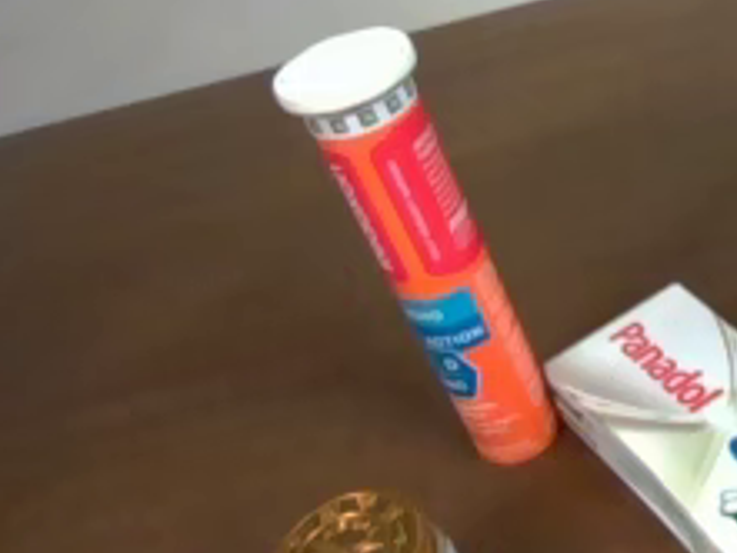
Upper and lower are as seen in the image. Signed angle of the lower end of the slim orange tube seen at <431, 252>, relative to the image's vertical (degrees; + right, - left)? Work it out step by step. Ends: lower <535, 454>; upper <323, 40>
Result: 27
